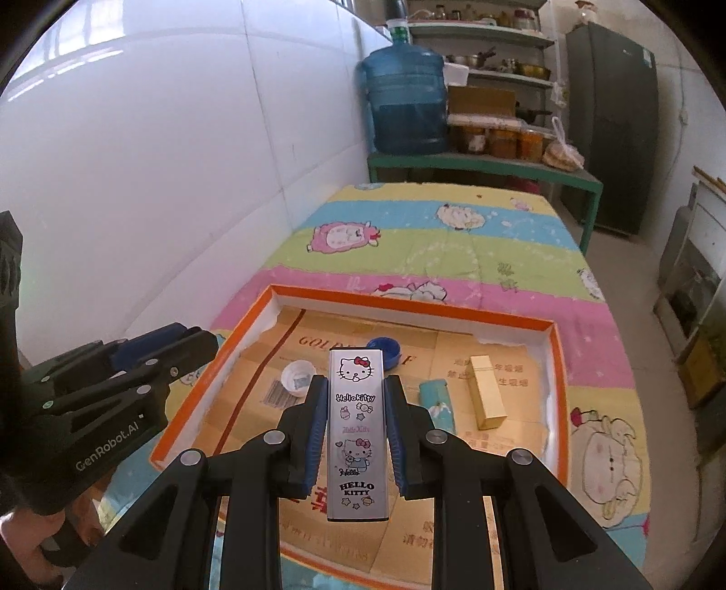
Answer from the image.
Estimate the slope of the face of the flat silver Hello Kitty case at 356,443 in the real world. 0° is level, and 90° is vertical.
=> 14 deg.
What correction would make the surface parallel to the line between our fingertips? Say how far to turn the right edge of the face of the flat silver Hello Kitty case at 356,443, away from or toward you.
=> Turn it 2 deg away from me.
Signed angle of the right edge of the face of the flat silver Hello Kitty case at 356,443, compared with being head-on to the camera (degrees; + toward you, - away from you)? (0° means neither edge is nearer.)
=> 2
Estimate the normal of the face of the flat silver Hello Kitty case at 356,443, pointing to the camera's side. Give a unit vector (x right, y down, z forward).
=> x=-0.02, y=-0.61, z=-0.79
